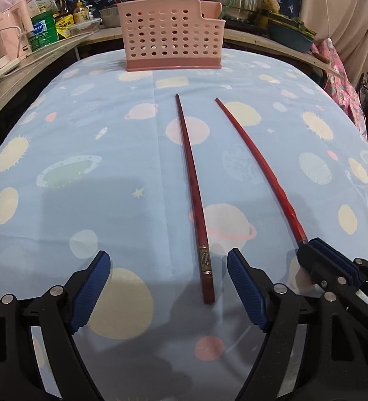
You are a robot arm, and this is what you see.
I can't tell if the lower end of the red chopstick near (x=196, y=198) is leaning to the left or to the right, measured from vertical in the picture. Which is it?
right

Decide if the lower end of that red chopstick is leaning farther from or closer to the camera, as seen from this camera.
closer

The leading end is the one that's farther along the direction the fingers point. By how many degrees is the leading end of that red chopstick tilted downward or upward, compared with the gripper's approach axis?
44 deg up

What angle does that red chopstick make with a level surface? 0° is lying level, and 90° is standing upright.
0 deg

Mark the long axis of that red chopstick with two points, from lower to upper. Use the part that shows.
(x=209, y=303) and (x=176, y=94)

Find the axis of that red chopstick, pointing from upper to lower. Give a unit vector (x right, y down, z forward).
x=0.10, y=0.86, z=-0.49

